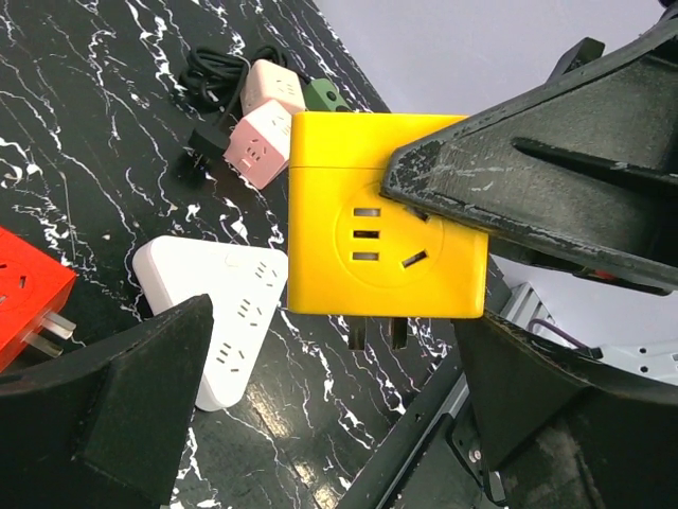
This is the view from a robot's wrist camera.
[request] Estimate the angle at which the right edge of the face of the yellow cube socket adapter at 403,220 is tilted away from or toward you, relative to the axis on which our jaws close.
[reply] toward by 3 degrees
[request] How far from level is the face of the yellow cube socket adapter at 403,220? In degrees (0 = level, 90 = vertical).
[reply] 52 degrees
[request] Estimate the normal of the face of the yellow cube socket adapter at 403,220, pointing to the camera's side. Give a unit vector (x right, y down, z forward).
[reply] x=-0.05, y=0.05, z=-1.00
